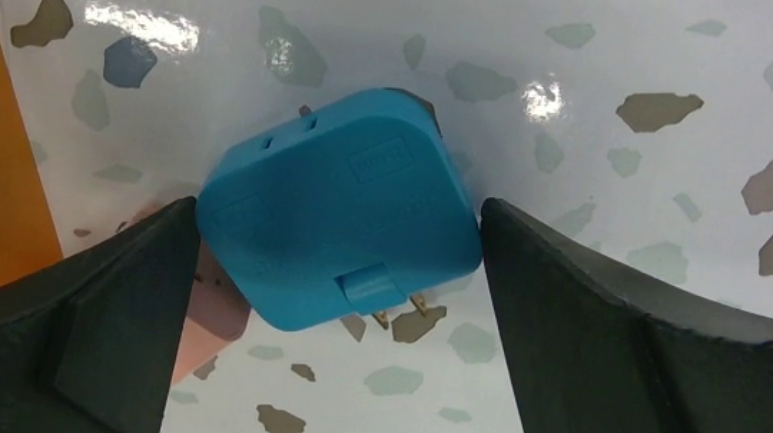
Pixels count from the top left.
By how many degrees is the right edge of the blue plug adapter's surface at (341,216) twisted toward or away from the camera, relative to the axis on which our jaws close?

toward by 3 degrees

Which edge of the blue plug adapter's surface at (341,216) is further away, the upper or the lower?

lower

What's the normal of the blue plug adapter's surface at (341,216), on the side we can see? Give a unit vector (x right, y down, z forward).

(0.01, 0.57, -0.82)

